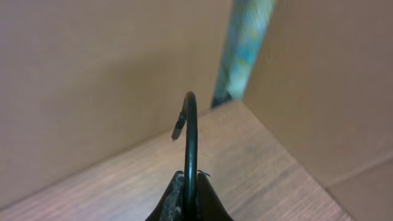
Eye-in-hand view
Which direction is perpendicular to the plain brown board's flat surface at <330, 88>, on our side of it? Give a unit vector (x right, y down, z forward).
[-0.85, 0.38, -0.37]
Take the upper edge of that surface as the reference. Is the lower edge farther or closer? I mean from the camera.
Farther
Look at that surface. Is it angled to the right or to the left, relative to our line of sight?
Left
